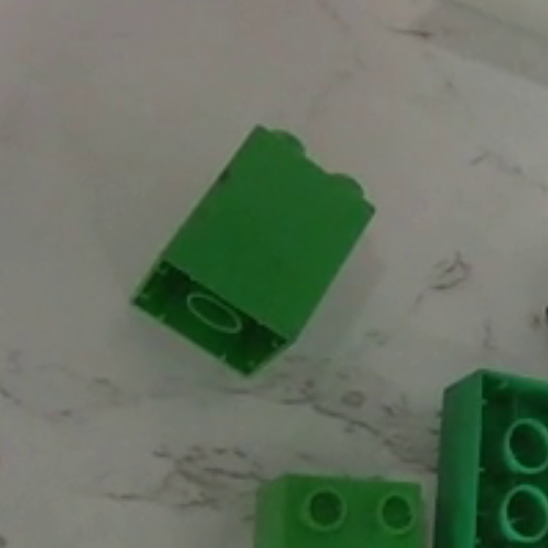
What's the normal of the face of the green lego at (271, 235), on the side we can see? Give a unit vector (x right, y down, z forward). x=0.30, y=-0.31, z=-0.90
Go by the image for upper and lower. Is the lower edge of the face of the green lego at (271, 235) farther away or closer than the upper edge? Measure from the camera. closer
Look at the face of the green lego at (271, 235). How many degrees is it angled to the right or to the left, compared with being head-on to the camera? right by 19°
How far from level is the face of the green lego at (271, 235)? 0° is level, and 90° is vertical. 1°
